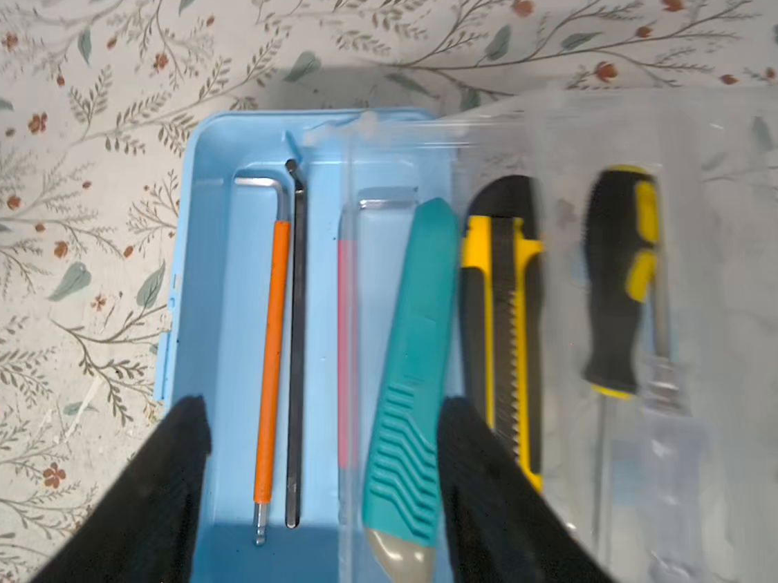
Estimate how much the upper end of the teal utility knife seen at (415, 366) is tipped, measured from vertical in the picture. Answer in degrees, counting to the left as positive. -7
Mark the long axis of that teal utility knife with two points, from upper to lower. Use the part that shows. (436, 198) and (387, 581)
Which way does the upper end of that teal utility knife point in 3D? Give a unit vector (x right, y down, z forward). (0.18, -0.98, 0.10)
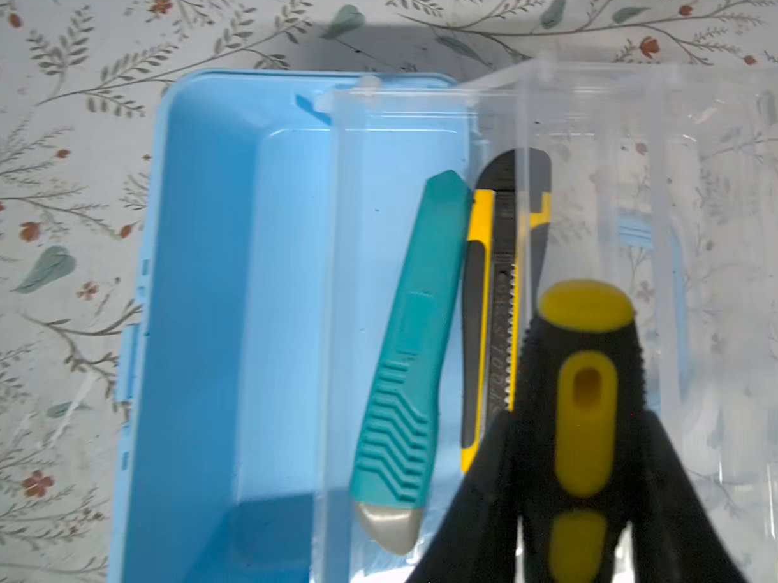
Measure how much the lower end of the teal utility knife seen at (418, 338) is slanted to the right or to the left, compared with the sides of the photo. Left by 11°
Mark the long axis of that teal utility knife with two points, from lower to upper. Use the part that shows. (376, 556) and (450, 171)
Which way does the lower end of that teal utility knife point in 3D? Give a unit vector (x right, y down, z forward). (-0.17, 0.99, 0.04)
